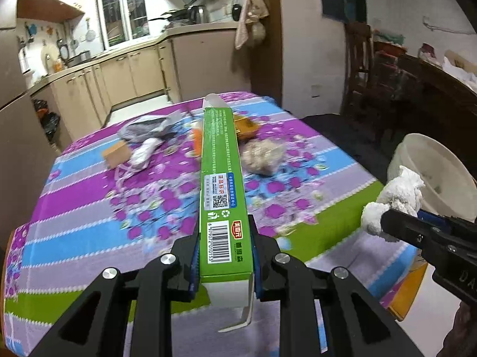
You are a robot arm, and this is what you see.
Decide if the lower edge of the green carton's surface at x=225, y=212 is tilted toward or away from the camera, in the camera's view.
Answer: Toward the camera
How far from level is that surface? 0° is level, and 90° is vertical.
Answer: 7 degrees
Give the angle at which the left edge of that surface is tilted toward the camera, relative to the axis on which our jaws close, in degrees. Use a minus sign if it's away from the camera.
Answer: -5
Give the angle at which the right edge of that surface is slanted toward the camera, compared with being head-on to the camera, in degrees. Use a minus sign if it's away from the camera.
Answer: 5
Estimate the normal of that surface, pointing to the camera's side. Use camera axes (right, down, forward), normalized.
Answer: [-0.03, -0.64, -0.77]
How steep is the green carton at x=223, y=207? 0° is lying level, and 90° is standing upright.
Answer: 8 degrees
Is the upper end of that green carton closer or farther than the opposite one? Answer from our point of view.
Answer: Farther
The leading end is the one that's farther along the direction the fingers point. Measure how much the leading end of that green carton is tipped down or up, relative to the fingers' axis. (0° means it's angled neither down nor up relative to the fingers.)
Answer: Up by 34 degrees
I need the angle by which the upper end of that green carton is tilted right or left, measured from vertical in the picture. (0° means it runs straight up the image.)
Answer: Left by 3 degrees
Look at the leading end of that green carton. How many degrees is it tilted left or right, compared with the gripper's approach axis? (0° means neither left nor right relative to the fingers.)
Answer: Left by 3 degrees
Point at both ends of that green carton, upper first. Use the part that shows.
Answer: x=219, y=106 and x=228, y=307
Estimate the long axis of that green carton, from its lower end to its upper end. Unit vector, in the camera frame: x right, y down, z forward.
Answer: [-0.09, -0.77, 0.63]
